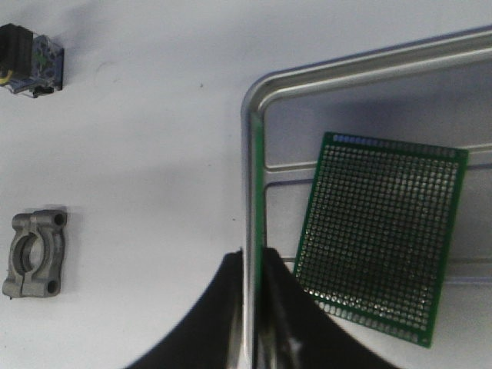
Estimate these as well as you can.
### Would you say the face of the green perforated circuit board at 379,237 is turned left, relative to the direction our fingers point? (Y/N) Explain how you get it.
Normal (right, down, forward): x=-0.40, y=-0.16, z=-0.90
Fingers: x=0.00, y=-0.37, z=0.93
Result: Y

